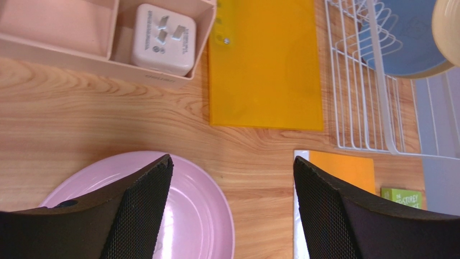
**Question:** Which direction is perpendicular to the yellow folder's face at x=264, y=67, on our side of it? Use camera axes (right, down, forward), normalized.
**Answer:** [0.58, -0.10, -0.81]

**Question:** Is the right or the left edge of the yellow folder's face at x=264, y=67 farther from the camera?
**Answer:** Right

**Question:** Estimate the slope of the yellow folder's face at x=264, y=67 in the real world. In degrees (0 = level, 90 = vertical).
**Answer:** 4 degrees

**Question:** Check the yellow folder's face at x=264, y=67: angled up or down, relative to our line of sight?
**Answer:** Up

